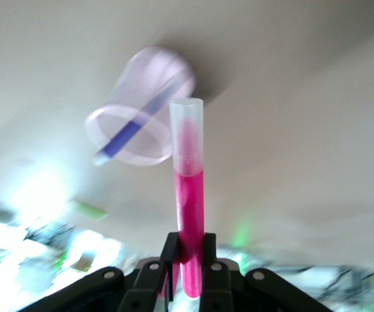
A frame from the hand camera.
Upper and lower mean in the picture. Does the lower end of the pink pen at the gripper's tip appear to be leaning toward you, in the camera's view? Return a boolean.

False

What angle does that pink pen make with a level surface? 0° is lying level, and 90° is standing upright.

33°

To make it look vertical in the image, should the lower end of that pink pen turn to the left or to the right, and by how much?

Turn it 2° left

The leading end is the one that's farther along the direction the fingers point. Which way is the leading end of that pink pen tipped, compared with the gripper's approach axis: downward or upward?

Down

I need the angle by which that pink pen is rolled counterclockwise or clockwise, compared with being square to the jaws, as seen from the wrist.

0°

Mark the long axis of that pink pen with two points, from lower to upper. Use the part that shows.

column 193, row 298 and column 186, row 98

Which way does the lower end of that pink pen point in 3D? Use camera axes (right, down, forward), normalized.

(0.03, 0.93, 0.37)

